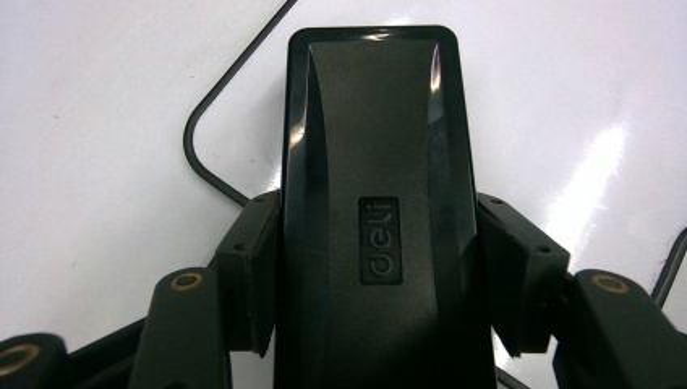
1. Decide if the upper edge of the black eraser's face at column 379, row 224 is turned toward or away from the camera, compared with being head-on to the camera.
Away
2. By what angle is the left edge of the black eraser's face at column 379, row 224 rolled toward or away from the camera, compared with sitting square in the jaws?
0 degrees
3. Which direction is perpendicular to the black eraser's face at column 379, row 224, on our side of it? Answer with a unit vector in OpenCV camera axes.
[0.00, -0.28, -0.96]
